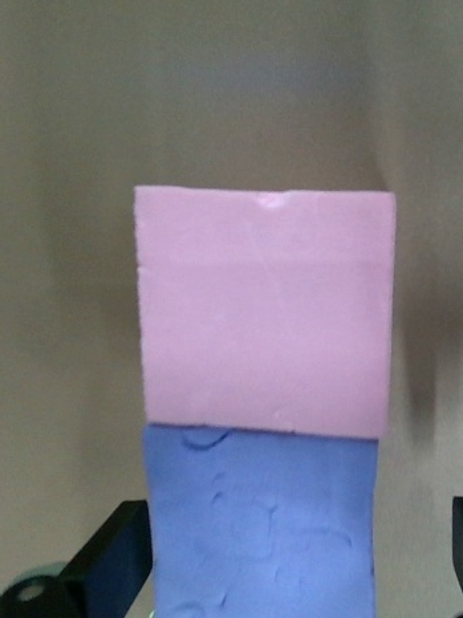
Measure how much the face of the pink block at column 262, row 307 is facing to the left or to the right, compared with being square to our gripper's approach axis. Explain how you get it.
Normal (right, down, forward): x=-0.27, y=0.13, z=-0.95
Fingers: x=0.19, y=-0.10, z=0.98
Result: 5 degrees to the left
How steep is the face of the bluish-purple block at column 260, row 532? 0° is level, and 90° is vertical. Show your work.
Normal (right, down, forward): x=-0.25, y=0.14, z=-0.96
Up: x=-0.36, y=0.15, z=-0.92
Result: 7 degrees
